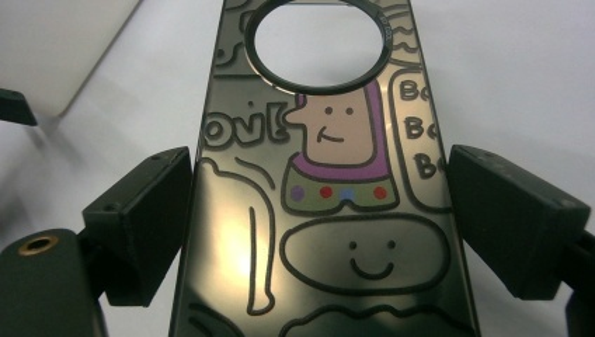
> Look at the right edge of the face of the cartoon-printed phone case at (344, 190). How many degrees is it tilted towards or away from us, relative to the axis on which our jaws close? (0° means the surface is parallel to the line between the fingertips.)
2° towards.
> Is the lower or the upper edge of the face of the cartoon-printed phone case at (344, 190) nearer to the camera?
Lower.
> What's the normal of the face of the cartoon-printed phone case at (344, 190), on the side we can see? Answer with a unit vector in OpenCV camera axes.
x=-0.02, y=-0.38, z=-0.92
